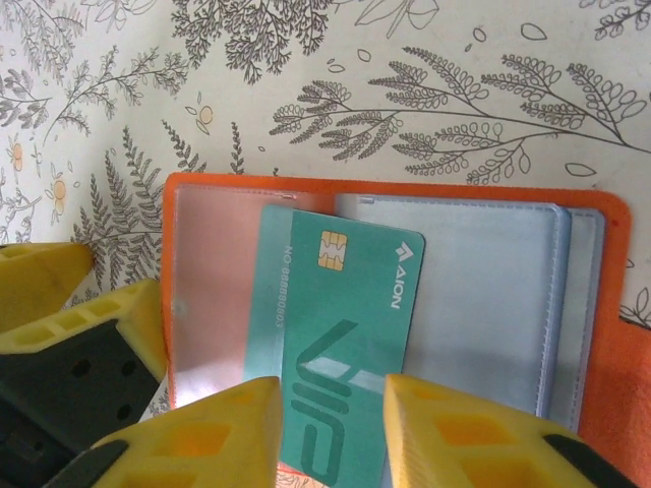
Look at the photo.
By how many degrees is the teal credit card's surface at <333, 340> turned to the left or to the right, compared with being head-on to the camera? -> 26° left.
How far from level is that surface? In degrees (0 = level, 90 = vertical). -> 6°.
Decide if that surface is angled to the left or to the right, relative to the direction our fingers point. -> Left.
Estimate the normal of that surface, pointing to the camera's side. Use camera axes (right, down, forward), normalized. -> x=-0.45, y=0.01, z=-0.89
